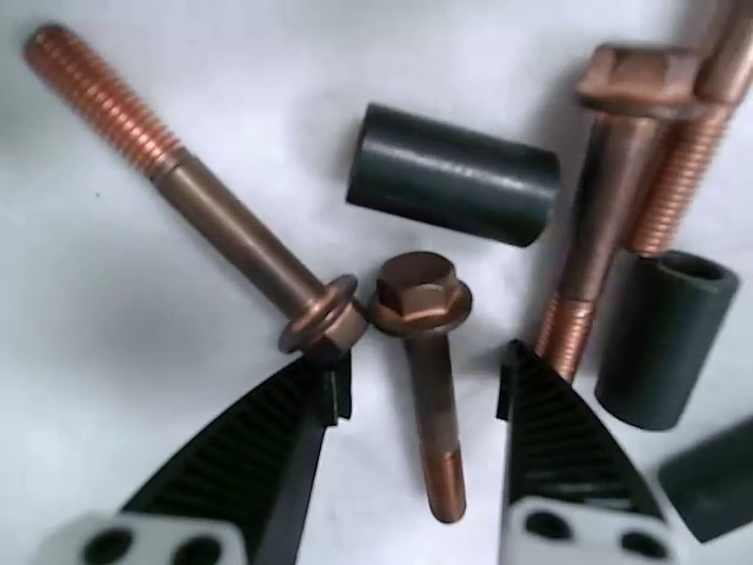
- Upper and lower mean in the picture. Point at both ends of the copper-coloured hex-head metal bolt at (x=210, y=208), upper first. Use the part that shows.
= (x=36, y=31) and (x=349, y=348)
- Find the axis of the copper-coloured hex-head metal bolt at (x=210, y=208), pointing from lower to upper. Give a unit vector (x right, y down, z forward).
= [-0.66, -0.71, -0.24]
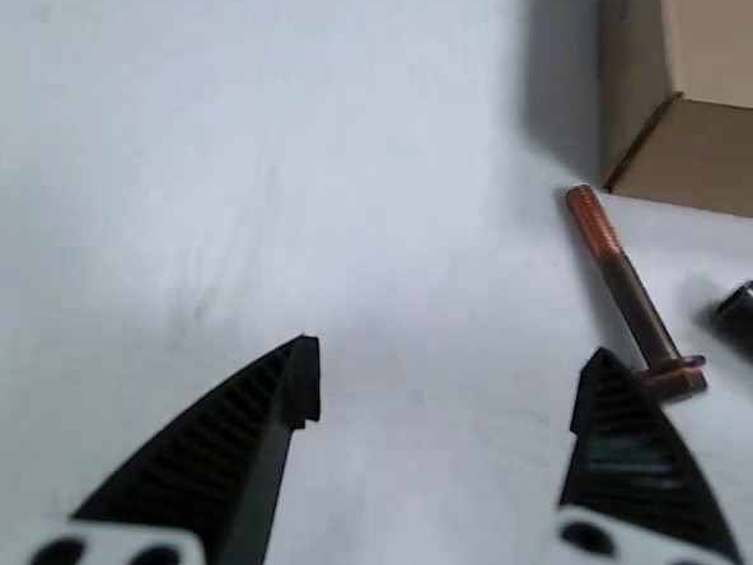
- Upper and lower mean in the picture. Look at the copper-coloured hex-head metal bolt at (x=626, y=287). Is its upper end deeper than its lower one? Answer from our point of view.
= yep
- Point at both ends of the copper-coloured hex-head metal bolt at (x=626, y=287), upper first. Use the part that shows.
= (x=574, y=186) and (x=682, y=397)
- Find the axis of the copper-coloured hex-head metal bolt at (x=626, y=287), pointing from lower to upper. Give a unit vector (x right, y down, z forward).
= [-0.23, -0.86, 0.45]
